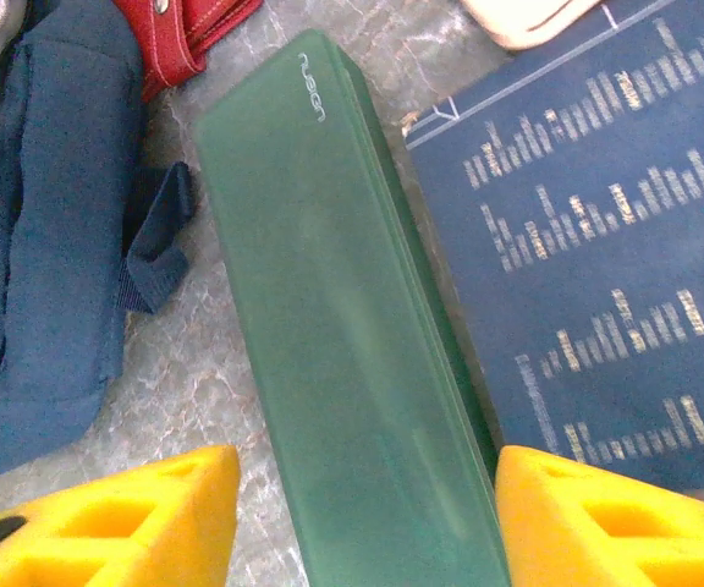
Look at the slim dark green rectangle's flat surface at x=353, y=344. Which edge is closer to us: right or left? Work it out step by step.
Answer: Normal (right, down, forward): (-0.52, -0.02, -0.86)
Result: Right.
